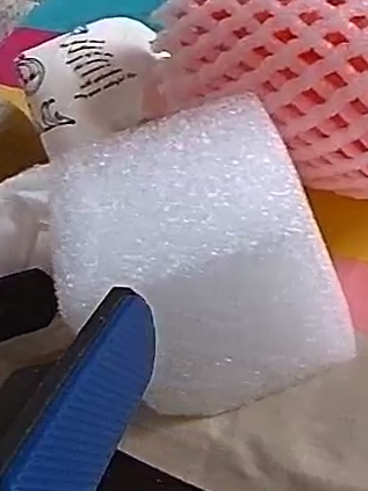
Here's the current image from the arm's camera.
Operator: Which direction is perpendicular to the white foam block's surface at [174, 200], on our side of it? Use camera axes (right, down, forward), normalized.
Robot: x=-0.30, y=-0.57, z=-0.77
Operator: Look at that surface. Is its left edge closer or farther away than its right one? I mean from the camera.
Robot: farther away
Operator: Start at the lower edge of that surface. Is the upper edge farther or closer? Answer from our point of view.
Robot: farther
